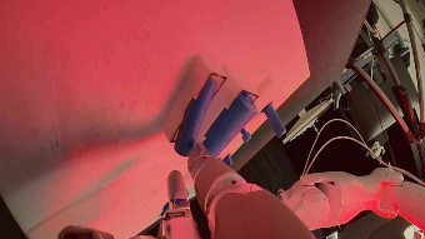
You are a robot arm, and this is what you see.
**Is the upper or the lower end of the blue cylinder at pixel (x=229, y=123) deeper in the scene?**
Lower.

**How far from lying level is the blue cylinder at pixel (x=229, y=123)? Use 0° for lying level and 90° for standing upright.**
3°.

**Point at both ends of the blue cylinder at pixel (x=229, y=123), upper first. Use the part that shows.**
(x=254, y=98) and (x=206, y=148)

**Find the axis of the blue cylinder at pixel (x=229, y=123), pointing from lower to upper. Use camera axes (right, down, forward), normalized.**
x=0.68, y=-0.64, z=-0.36

